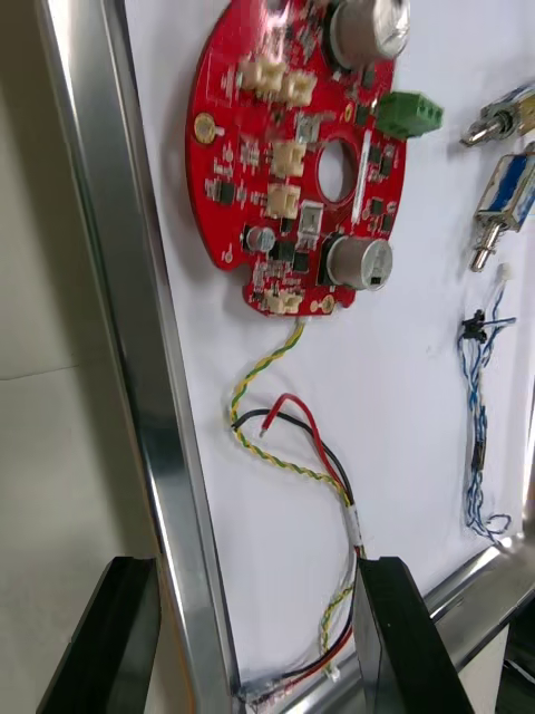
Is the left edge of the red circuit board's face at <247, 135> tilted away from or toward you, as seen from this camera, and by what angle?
34 deg toward me.

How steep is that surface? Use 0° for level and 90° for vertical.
2 deg.

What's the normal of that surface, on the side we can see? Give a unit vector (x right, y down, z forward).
[0.59, 0.25, -0.77]

